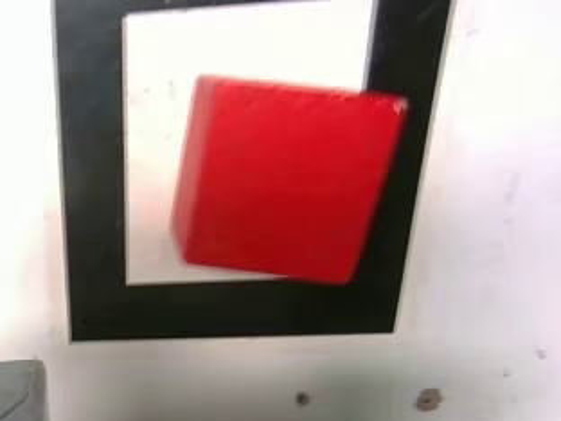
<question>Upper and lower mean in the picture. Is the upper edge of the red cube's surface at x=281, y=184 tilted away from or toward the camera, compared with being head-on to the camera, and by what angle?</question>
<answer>8 degrees toward the camera</answer>
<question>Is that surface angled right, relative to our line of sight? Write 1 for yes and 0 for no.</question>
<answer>1</answer>
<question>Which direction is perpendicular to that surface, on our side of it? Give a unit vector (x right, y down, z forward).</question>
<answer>(0.15, 0.18, -0.97)</answer>
